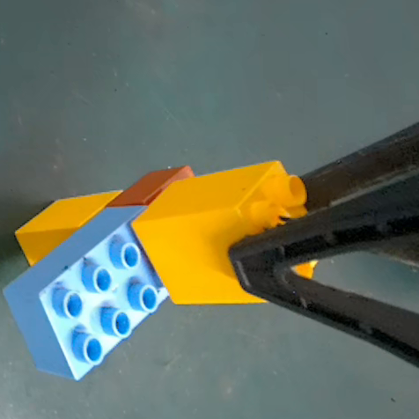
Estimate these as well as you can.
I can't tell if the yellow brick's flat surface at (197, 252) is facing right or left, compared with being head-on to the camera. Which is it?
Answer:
Left
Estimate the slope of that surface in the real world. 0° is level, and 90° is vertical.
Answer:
79 degrees
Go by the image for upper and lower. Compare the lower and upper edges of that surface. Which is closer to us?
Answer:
Upper
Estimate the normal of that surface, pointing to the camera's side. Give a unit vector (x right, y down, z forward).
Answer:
[-0.25, 0.49, -0.83]
